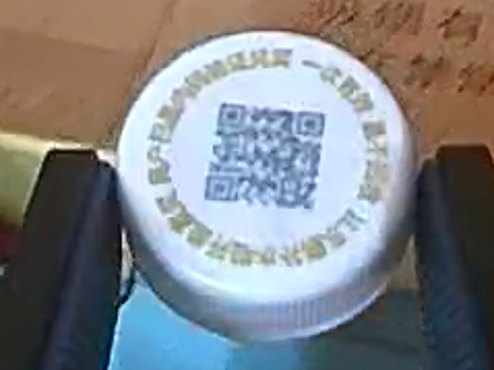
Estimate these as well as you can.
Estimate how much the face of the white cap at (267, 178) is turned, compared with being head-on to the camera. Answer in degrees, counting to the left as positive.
3

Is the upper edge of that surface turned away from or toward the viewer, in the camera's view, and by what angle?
22° away

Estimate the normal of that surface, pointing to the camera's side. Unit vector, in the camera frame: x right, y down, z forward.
[-0.06, -0.37, -0.93]

